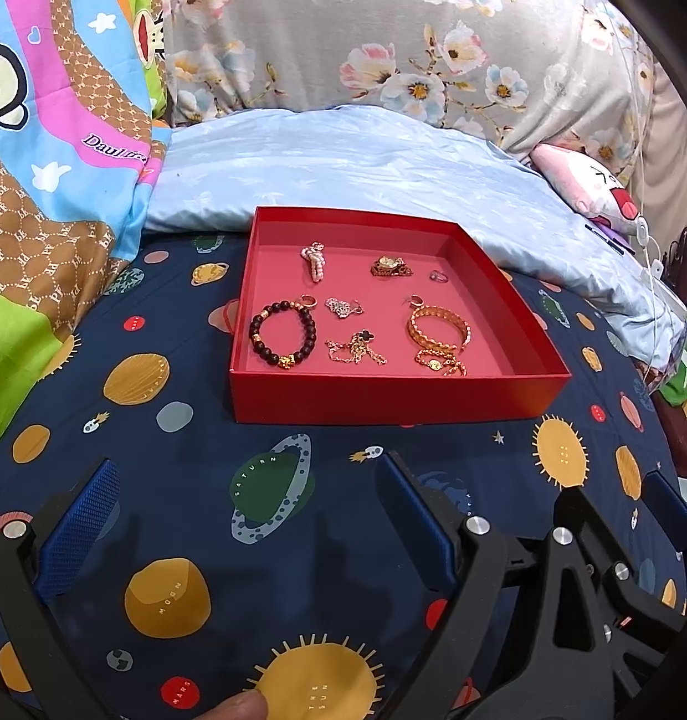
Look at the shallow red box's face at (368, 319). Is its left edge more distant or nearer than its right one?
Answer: nearer
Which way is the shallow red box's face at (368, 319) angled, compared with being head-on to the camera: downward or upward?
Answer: up
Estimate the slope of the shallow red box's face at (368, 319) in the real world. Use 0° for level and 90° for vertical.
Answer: 1 degree
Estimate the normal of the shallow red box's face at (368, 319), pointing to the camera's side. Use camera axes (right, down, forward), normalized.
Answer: [0.16, -0.68, -0.71]
